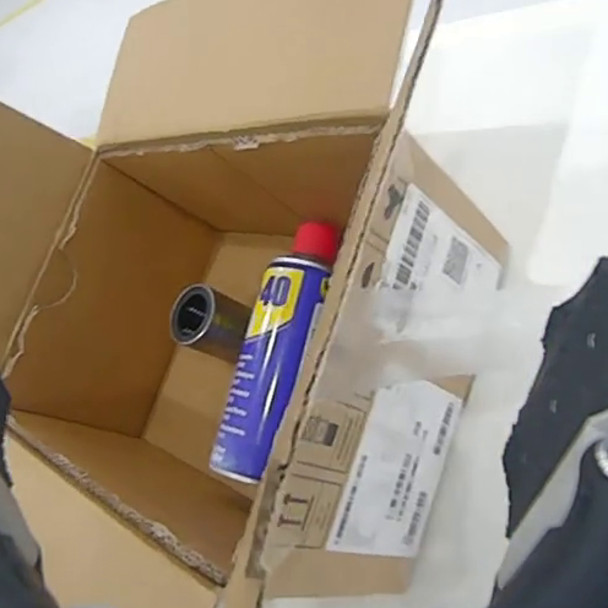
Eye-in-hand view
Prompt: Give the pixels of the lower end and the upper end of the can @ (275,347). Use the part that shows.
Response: (230,478) and (317,222)

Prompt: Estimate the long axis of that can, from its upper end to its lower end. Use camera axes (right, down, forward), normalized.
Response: x=-0.31, y=0.92, z=-0.22

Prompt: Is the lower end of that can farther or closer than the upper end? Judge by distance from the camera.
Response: Closer

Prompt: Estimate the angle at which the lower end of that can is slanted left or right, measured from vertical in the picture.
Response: 19° left

